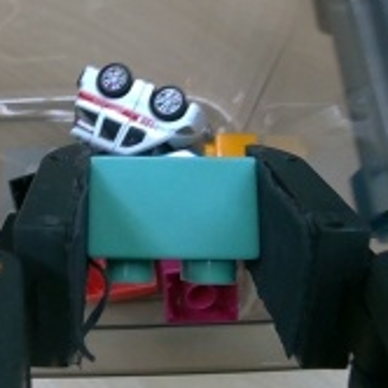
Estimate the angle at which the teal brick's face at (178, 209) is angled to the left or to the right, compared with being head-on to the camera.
5° to the right.

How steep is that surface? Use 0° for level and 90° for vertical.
11°.

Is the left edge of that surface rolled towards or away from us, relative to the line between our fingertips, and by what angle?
1° away from us.

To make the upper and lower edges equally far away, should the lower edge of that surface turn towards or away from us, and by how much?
Turn it 8° away from us.

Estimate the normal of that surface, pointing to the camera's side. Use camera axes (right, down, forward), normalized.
x=0.12, y=-0.16, z=-0.98

